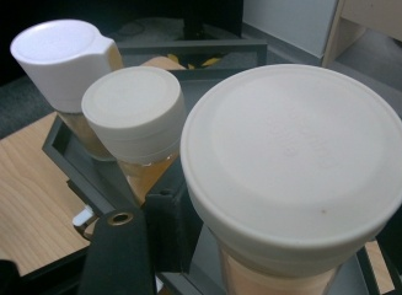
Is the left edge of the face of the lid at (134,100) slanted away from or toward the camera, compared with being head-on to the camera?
away from the camera
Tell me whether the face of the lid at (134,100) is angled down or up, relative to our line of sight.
up
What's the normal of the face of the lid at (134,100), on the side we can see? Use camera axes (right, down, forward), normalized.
[-0.14, -0.59, -0.79]
